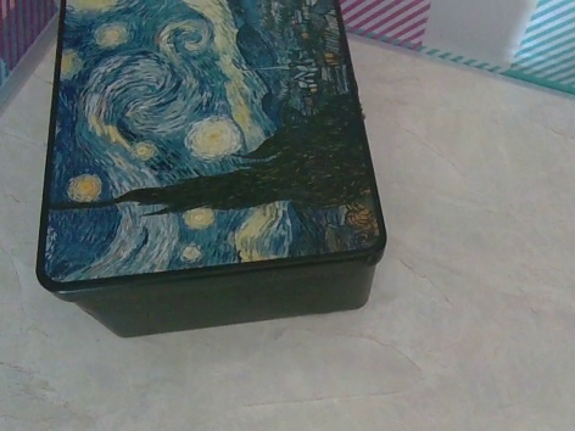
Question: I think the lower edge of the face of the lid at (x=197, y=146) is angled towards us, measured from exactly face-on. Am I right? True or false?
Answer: true

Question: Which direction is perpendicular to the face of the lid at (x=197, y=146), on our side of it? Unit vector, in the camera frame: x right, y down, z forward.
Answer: [-0.06, -0.51, -0.86]

